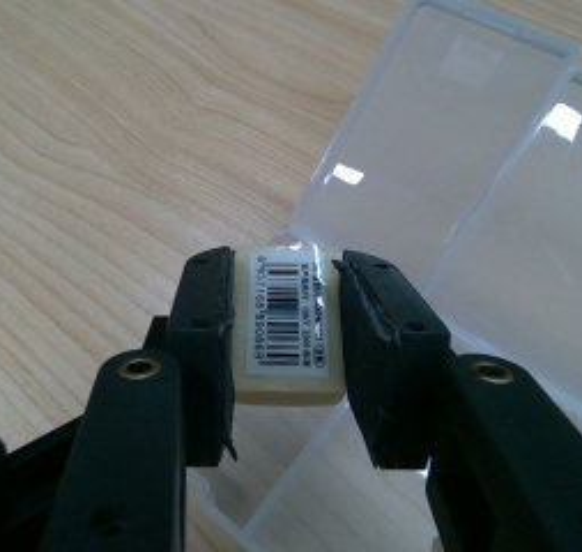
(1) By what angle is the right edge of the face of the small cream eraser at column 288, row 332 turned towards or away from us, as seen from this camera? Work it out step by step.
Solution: Normal (right, down, forward): x=0.13, y=-0.44, z=-0.89
Result: away from us by 8°
